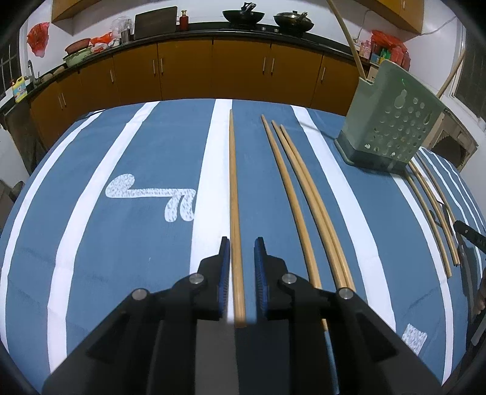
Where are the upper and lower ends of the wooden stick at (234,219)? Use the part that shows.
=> (230,109) and (240,327)
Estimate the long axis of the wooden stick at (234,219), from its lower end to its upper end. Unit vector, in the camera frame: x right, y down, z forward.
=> x=-0.06, y=-0.78, z=0.63
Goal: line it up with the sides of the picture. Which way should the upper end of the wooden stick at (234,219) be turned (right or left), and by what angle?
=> Turn it 3 degrees right
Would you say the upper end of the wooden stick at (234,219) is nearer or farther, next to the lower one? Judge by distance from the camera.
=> Farther
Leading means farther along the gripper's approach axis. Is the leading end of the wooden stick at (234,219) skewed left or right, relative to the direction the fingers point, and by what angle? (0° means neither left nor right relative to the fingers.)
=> 4 degrees left
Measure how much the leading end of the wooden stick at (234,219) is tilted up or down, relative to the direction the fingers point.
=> 36 degrees up
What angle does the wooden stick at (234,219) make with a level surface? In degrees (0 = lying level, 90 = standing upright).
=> 1 degree
